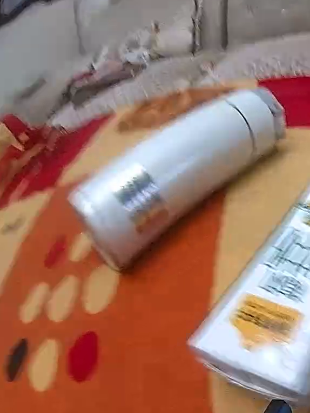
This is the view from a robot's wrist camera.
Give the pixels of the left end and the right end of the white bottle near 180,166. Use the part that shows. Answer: 94,247 and 278,101
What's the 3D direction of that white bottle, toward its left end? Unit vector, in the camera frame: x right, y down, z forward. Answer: (-0.73, 0.62, -0.28)
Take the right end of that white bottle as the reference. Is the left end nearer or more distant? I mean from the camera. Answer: nearer
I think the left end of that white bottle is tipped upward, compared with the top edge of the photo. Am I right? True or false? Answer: false
